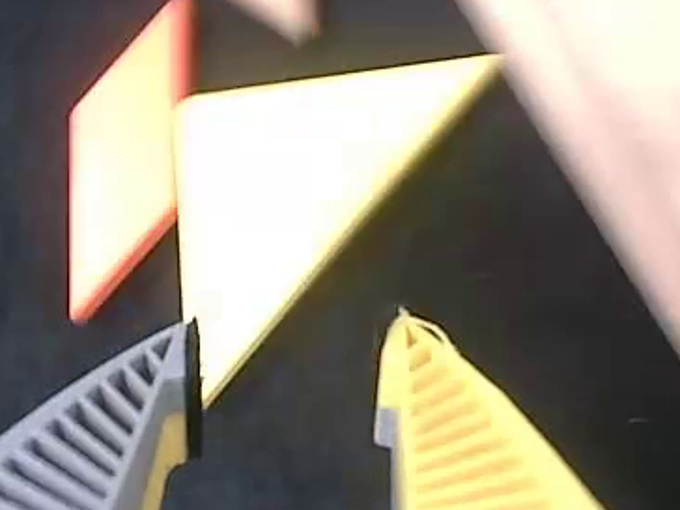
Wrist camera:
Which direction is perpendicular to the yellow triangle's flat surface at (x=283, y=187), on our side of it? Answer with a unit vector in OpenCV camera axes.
[-0.15, -0.12, -0.98]
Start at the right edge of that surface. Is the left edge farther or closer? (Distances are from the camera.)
Farther.
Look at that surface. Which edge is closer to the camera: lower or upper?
Lower.
